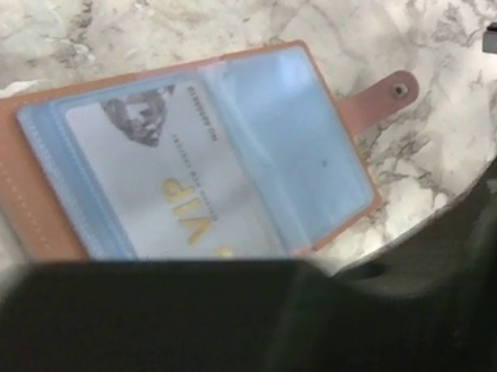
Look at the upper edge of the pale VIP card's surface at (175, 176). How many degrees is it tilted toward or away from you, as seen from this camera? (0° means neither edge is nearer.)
17 degrees away
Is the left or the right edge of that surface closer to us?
left
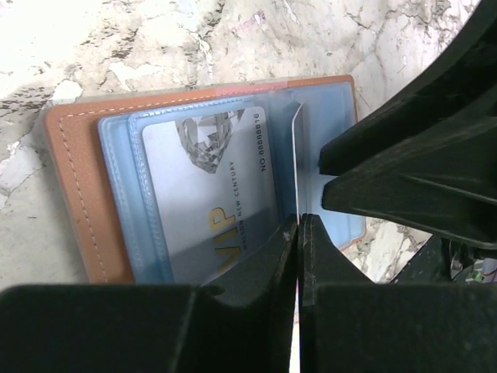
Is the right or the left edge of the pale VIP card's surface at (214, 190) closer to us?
left
